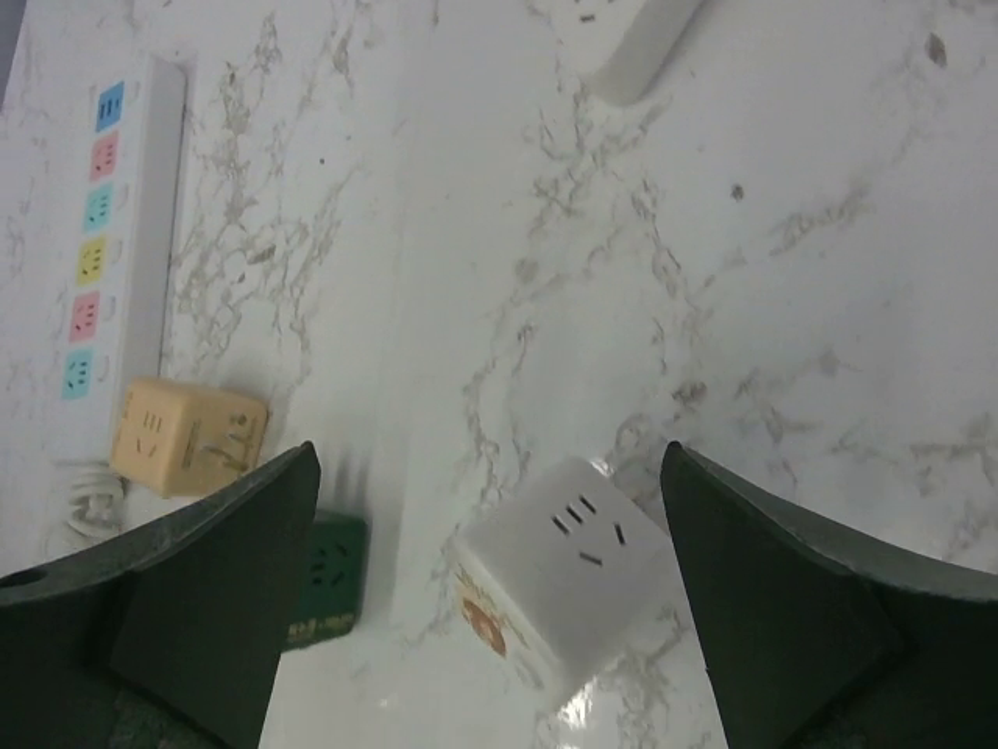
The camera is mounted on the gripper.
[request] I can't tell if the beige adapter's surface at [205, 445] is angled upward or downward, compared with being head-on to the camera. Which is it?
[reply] down
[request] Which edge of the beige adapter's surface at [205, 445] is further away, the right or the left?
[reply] right
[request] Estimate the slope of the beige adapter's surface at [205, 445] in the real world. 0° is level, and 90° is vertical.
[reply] 88 degrees
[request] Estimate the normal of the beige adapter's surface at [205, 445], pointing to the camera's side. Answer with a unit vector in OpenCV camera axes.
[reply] (0.83, 0.15, -0.54)
